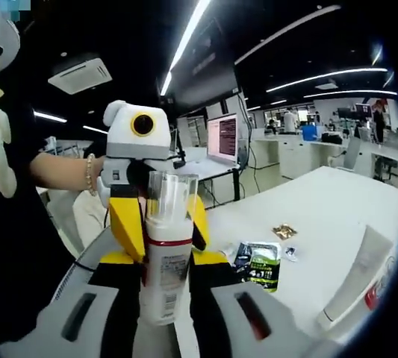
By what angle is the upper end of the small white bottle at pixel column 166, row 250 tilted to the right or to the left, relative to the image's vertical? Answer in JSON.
{"direction": "right", "degrees": 5}

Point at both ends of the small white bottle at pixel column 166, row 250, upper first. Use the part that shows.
column 172, row 172 and column 159, row 325

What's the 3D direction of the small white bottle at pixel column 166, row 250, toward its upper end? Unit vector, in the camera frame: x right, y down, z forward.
(0.06, -1.00, 0.07)

